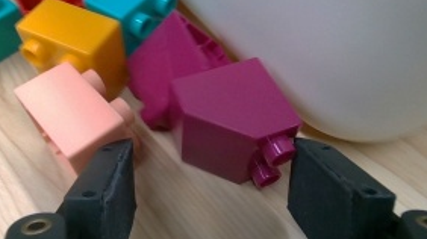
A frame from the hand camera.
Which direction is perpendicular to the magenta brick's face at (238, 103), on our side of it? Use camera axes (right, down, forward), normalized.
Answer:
(0.11, -0.56, -0.82)
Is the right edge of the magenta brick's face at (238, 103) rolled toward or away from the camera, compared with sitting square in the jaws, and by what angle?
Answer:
2° away from the camera
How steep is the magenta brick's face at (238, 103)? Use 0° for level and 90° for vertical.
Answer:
1°
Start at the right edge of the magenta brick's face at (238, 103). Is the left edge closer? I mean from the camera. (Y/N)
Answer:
Y
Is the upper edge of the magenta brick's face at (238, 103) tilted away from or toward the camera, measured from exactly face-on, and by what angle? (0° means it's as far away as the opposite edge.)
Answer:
37° away from the camera
